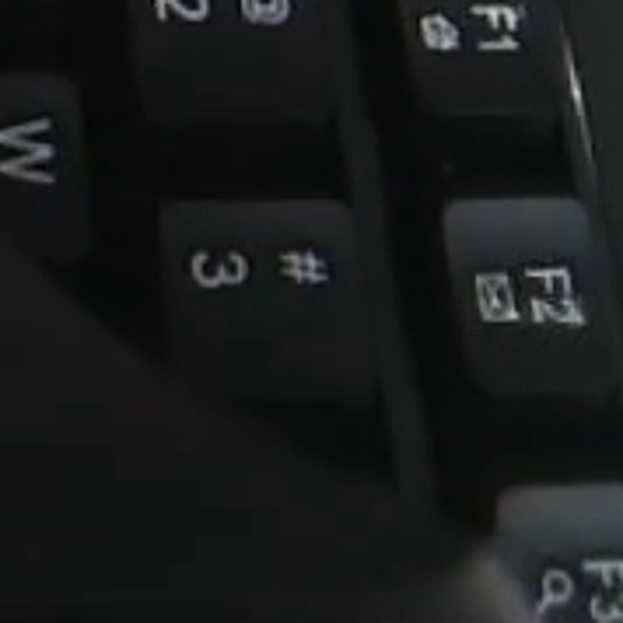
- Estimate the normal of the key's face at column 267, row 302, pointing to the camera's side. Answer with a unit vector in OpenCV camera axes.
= [0.37, -0.08, -0.92]
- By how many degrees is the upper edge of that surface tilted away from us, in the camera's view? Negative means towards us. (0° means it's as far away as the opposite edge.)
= 5
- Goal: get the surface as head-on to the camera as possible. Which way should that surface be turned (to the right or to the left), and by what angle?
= turn it 21° left
